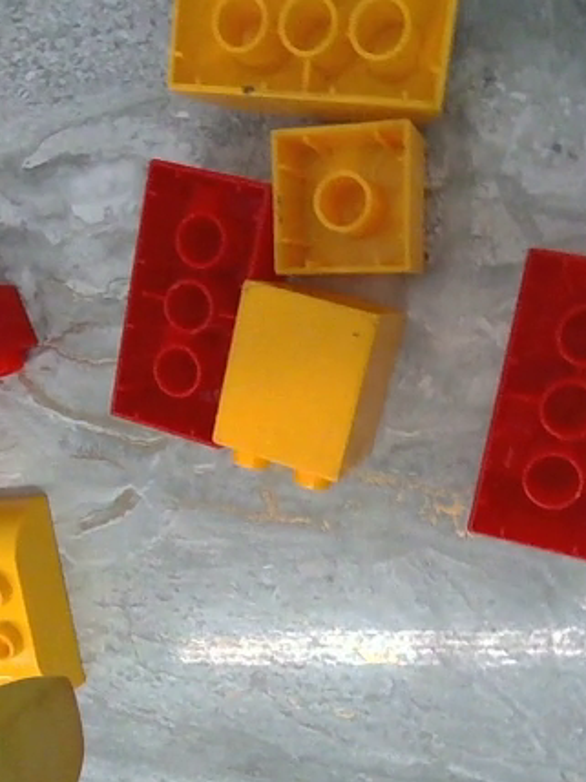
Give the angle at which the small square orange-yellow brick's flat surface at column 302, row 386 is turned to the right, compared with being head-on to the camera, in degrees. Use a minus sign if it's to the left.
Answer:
-19
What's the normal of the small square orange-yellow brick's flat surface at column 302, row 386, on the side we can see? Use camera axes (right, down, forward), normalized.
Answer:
(-0.33, 0.13, -0.93)
